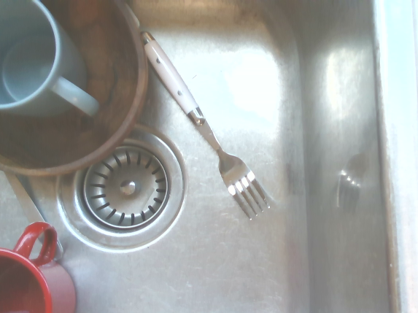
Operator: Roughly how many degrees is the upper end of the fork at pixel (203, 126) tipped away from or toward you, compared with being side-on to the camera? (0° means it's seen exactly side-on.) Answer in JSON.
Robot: {"direction": "away", "degrees": 5}
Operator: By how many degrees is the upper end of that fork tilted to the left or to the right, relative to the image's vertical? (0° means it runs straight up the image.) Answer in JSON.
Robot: {"direction": "left", "degrees": 34}
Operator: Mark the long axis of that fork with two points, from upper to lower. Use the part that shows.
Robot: (140, 33) and (262, 212)
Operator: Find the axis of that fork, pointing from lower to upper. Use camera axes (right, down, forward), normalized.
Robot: (-0.56, -0.83, 0.02)
